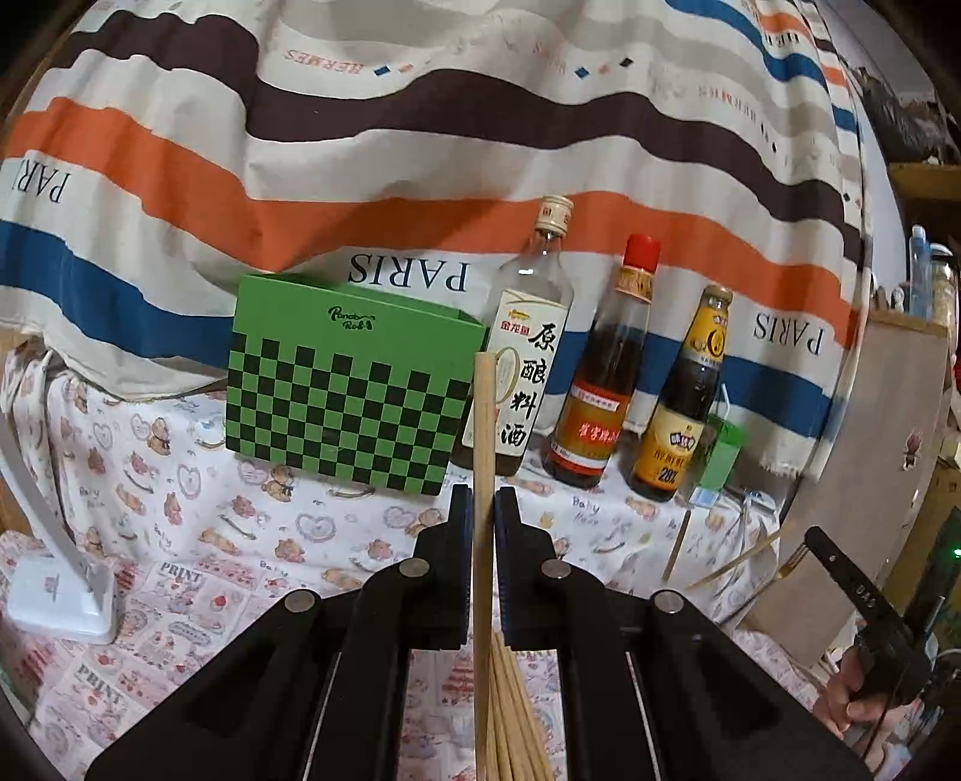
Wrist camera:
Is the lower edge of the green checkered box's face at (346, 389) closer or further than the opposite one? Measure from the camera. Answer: Further
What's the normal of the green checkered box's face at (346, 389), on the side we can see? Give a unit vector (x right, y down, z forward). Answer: [0.16, 0.30, -0.94]
